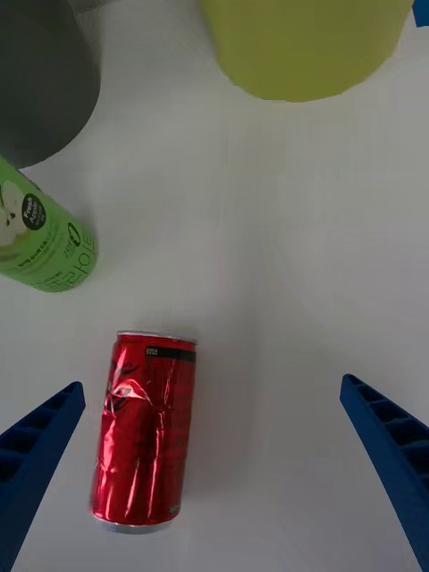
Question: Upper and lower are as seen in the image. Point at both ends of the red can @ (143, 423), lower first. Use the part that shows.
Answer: (130, 531) and (155, 333)

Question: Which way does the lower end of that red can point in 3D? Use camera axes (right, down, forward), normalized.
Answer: (-0.09, 0.96, -0.26)

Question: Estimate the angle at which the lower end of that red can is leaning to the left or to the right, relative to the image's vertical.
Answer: To the left by 7°

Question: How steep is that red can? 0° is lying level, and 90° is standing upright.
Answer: 0°

